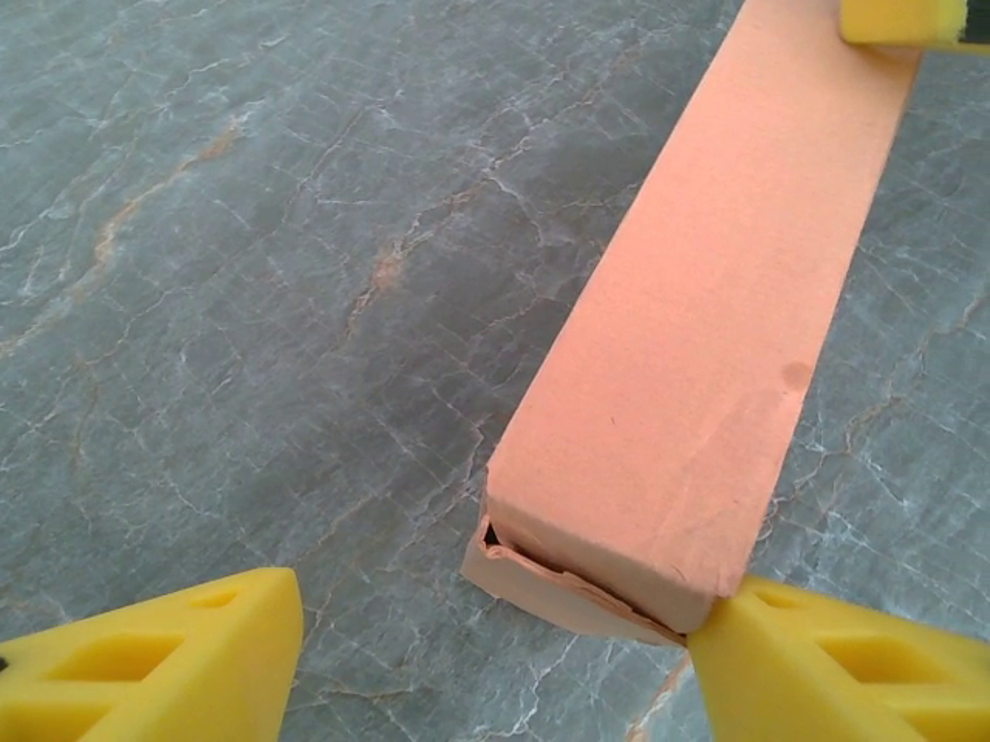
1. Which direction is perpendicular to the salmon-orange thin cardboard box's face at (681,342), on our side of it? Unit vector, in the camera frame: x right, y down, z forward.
(-0.02, -0.46, -0.89)
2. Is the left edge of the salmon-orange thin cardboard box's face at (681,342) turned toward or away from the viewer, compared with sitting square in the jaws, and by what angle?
0°
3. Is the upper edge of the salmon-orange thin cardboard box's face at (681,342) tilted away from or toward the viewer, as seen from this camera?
away
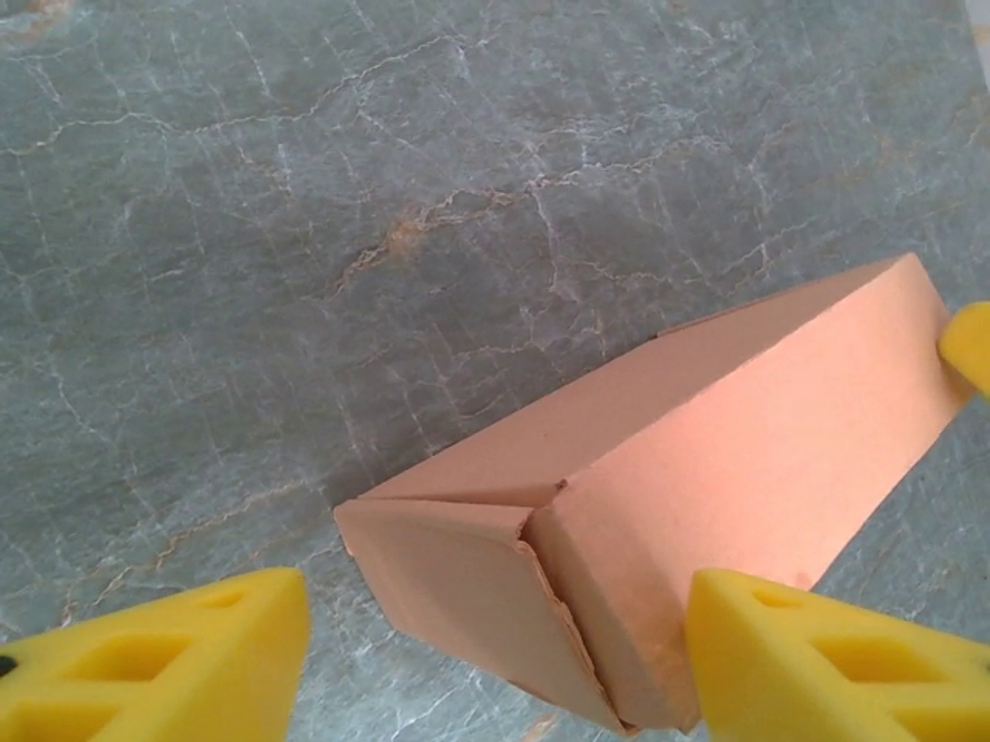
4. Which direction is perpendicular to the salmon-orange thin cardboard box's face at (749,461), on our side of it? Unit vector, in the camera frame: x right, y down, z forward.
(0.46, -0.28, -0.84)
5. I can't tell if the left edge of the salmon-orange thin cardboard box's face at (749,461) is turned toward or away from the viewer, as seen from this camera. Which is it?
toward
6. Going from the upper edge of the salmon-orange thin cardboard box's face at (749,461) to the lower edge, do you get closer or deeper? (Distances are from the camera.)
closer
